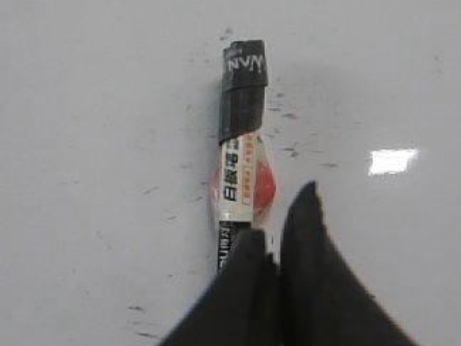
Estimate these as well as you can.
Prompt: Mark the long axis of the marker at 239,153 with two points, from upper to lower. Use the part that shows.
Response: 249,39 and 229,269

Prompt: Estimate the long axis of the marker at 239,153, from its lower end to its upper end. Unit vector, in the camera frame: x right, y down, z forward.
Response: [0.08, -1.00, -0.02]

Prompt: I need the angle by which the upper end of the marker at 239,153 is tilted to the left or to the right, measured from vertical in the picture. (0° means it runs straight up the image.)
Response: 5° to the right

